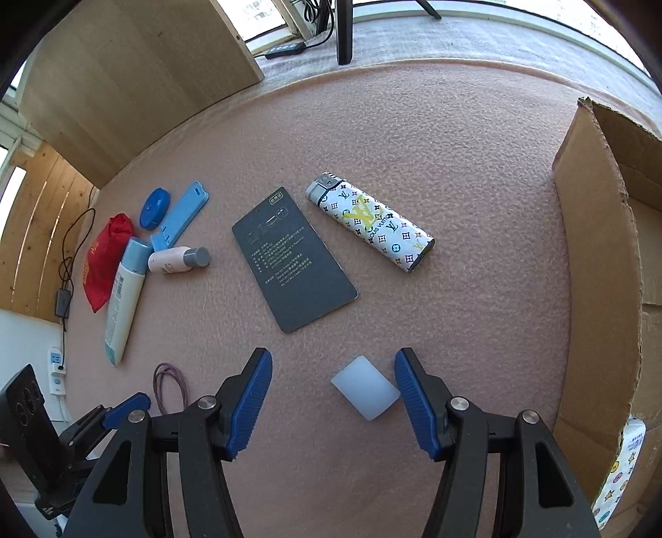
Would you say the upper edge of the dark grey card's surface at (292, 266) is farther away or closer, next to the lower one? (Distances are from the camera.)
farther away

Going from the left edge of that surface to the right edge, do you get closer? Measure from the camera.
yes

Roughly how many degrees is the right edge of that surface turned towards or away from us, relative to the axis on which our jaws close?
towards by 20°

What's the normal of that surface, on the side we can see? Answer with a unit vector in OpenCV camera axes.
[-0.35, -0.27, -0.90]

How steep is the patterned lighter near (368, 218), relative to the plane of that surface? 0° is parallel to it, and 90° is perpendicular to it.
0°

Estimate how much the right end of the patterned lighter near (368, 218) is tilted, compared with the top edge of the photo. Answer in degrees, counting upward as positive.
-35

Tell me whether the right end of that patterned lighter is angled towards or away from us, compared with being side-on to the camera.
towards

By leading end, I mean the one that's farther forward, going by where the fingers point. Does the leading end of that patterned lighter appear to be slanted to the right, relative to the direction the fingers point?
no

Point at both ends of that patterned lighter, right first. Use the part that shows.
(423, 259) and (311, 180)

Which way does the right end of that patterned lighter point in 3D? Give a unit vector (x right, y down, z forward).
[0.67, 0.60, -0.44]

